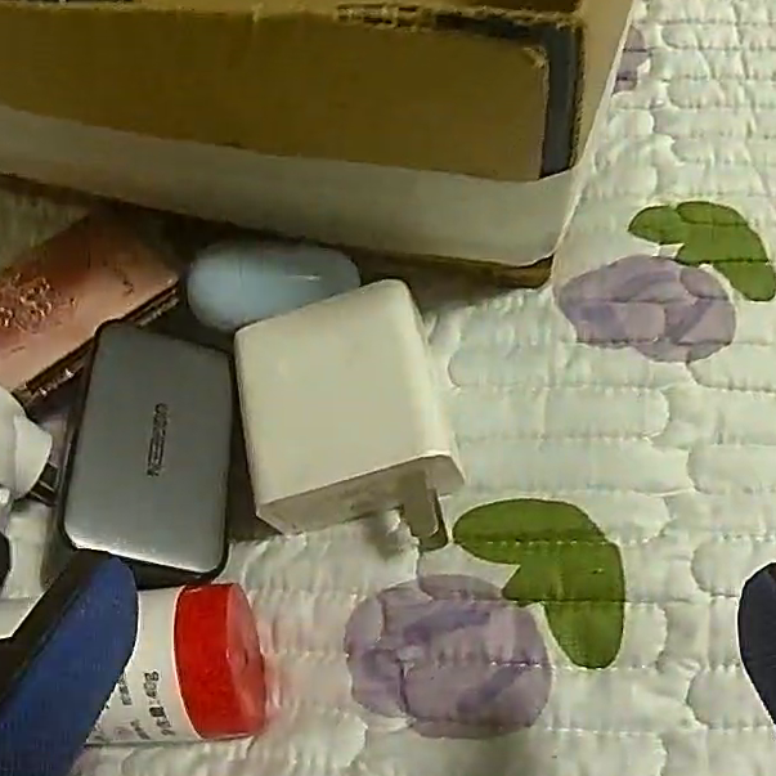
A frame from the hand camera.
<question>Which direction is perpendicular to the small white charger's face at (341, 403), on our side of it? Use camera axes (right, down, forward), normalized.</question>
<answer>x=-0.21, y=-0.40, z=-0.89</answer>
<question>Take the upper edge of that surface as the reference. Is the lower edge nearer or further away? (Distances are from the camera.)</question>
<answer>Nearer</answer>
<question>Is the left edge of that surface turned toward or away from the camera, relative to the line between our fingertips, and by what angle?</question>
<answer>9° away from the camera</answer>
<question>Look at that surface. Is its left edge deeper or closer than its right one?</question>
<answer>Deeper</answer>
